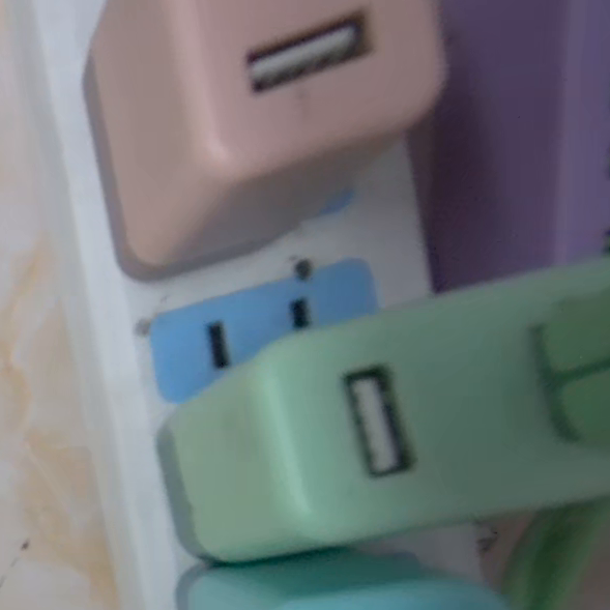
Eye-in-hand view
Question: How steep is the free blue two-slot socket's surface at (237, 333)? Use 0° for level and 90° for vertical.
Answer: 5°

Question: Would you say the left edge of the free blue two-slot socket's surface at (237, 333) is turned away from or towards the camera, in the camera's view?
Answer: towards

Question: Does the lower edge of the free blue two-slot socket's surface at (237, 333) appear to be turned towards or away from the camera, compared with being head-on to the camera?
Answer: towards

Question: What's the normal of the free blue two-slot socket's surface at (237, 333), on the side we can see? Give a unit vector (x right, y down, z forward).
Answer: [0.29, -0.23, -0.93]

